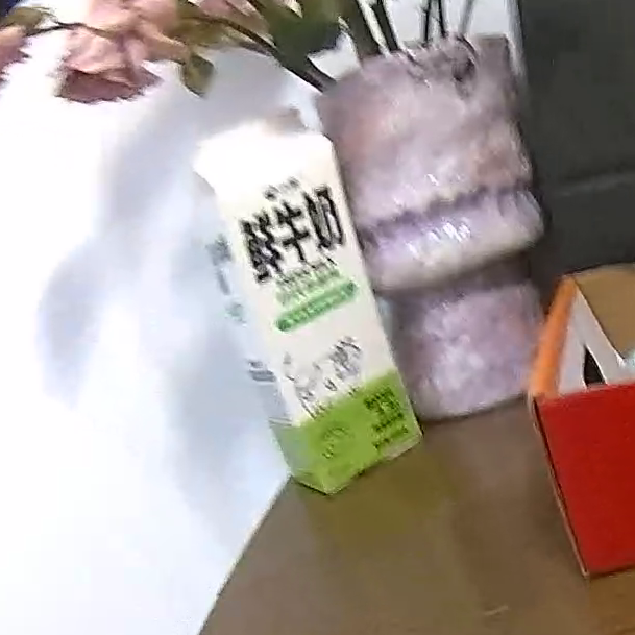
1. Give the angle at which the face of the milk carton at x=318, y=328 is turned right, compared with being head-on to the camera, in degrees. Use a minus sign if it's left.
18
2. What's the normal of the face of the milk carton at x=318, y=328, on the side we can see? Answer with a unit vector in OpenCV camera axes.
(0.31, -0.04, -0.95)
